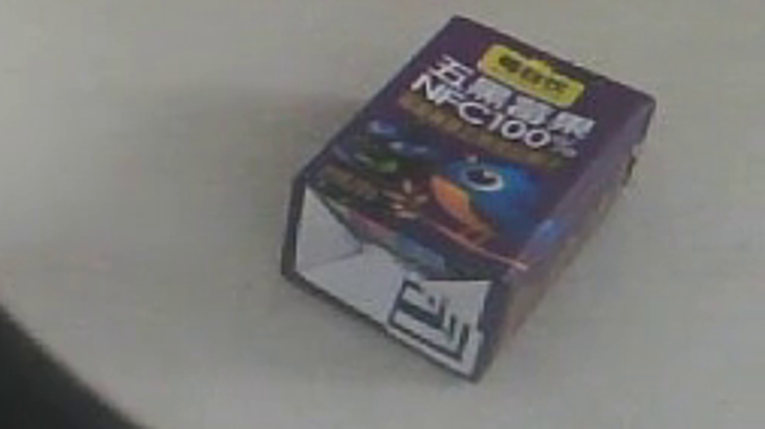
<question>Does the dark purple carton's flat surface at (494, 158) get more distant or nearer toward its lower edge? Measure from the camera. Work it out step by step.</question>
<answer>Normal (right, down, forward): (0.18, -0.73, -0.66)
Result: Nearer</answer>
